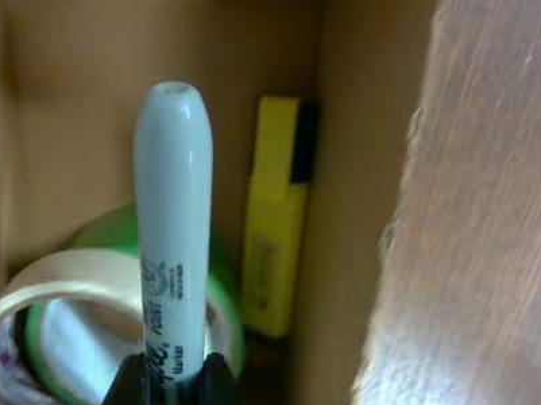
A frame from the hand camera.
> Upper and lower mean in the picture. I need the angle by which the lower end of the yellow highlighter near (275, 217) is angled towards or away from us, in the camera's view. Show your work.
Ends: lower (264, 336); upper (286, 97)
Axis, upper to lower (right, down, forward): [-0.08, 0.94, 0.34]
Result: Away by 23 degrees
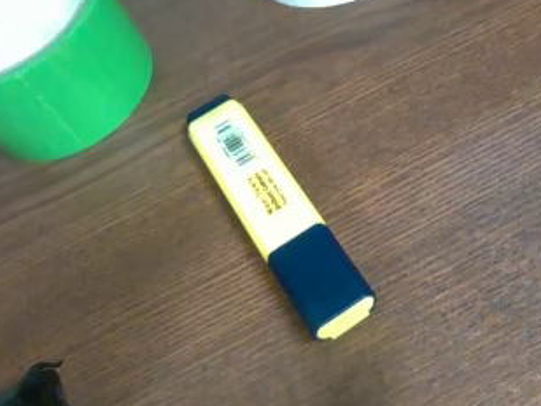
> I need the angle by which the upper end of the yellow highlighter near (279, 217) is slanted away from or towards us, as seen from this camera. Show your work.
Ends: upper (207, 104); lower (350, 328)
Axis, lower to upper (right, down, forward): [-0.44, -0.69, 0.58]
Result: Away by 35 degrees
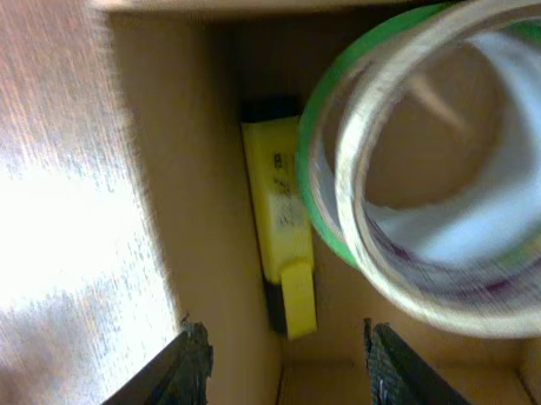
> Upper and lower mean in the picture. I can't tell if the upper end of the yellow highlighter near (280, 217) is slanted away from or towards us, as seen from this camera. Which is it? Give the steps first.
Ends: upper (265, 98); lower (295, 338)
Axis, lower to upper (right, down, forward): [-0.12, -0.92, -0.37]
Result: Towards
